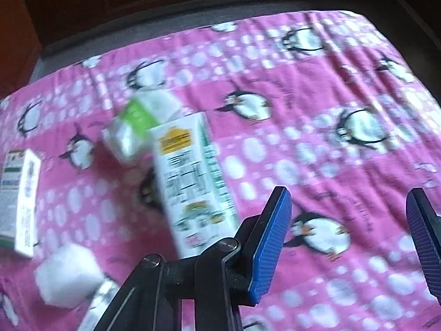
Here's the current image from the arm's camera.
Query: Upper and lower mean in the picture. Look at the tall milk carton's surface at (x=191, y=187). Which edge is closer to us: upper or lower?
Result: lower
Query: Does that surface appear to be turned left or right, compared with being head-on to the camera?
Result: left
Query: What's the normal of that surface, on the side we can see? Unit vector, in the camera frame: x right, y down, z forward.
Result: x=-0.14, y=-0.41, z=-0.90
